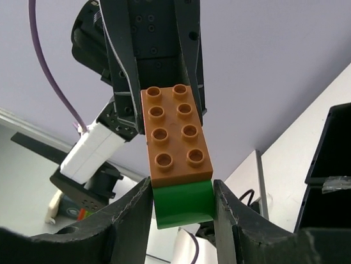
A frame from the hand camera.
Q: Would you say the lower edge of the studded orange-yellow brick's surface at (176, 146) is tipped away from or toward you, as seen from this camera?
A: toward me
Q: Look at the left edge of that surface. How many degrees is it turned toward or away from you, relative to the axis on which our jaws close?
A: 0°
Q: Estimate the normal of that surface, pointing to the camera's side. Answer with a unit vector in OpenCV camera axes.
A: [-0.06, -0.60, -0.80]
